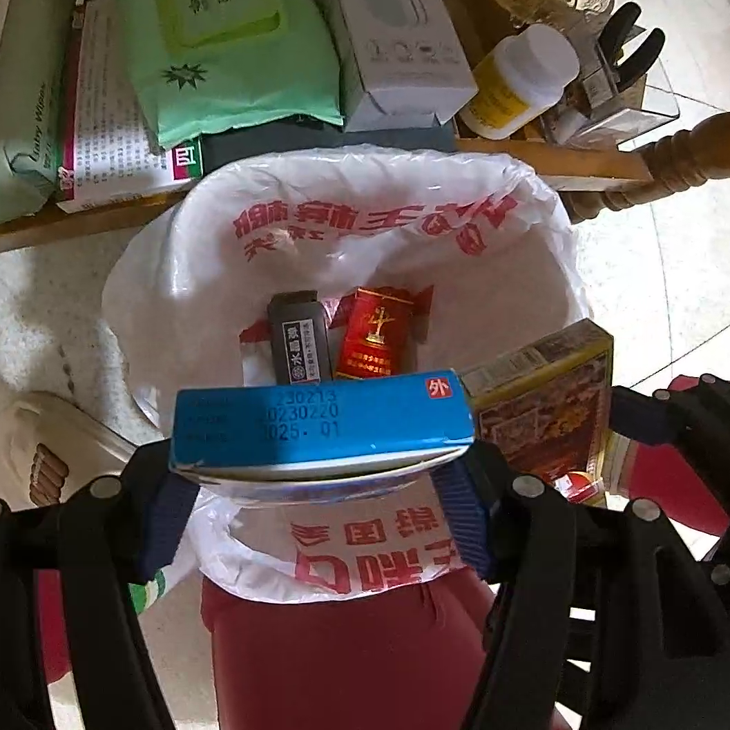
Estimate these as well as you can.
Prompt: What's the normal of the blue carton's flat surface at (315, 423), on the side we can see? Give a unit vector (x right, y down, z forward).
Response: x=0.11, y=-0.42, z=-0.90

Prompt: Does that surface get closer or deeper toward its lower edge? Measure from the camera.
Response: Closer

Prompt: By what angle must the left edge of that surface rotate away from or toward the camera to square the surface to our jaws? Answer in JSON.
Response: {"turn": "none", "degrees": 0}

